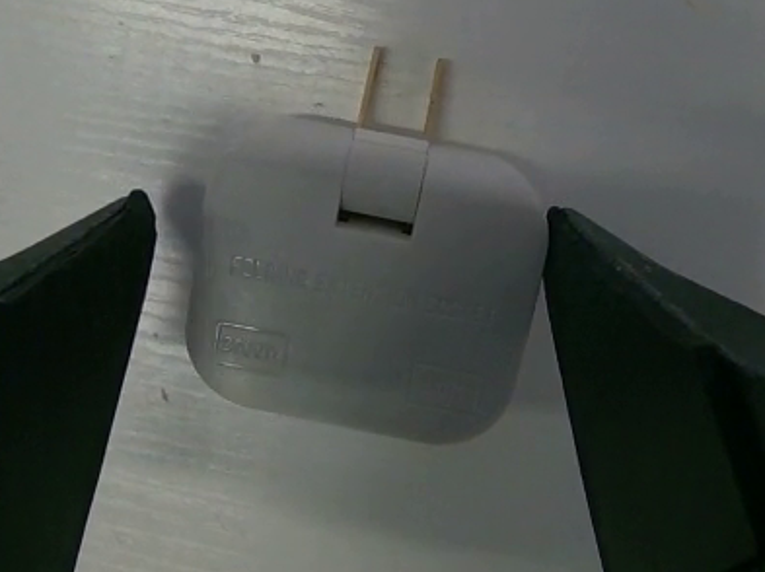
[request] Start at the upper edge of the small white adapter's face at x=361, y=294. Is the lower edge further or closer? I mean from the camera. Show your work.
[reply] Normal (right, down, forward): x=-0.09, y=0.30, z=-0.95
Result: Further.
